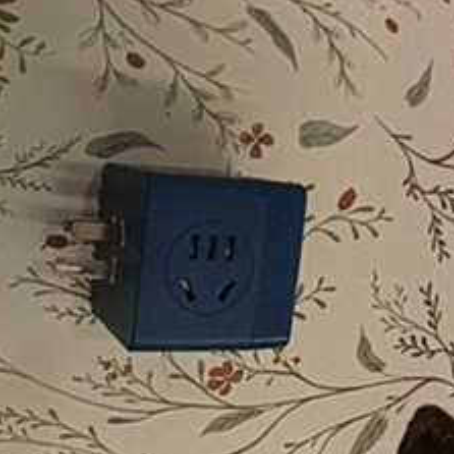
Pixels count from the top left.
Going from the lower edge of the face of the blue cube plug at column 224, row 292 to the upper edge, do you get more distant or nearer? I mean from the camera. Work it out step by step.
Normal (right, down, forward): x=0.41, y=0.12, z=-0.90
Result: Nearer.
